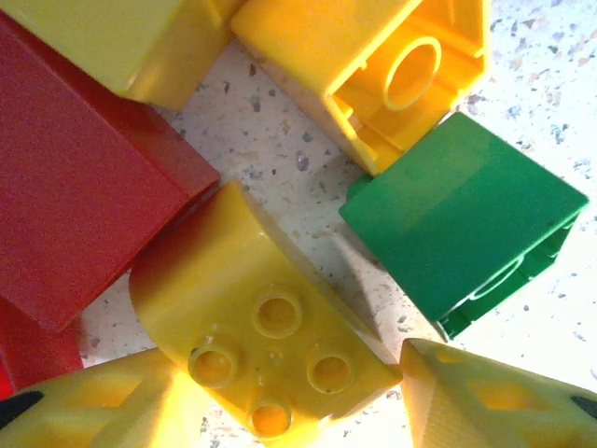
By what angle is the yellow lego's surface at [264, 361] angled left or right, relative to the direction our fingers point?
right by 10 deg
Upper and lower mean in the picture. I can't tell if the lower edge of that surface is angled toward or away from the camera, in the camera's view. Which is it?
away from the camera
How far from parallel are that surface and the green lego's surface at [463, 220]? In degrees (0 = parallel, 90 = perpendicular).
49 deg
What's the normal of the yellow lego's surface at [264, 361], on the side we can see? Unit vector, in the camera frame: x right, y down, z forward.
(0.15, 0.24, -0.96)
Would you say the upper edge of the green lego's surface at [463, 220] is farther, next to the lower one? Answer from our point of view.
yes
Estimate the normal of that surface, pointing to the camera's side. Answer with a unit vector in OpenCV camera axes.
(-0.39, -0.37, -0.84)
